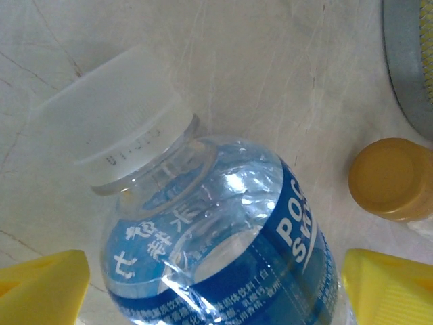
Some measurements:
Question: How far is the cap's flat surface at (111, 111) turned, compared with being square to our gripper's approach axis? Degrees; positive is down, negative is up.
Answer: -9

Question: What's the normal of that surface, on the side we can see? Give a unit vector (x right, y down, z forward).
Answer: x=0.41, y=0.26, z=-0.87

